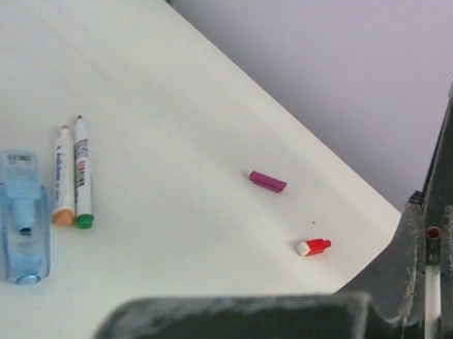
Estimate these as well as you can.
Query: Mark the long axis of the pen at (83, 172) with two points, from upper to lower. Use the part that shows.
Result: (80, 116) and (85, 228)
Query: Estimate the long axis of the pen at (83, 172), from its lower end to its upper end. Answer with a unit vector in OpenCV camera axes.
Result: [-0.19, -0.66, 0.72]
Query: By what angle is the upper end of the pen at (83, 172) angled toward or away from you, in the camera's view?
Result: Away by 49 degrees.
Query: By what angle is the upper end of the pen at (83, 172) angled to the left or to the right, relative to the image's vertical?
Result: Left by 2 degrees.
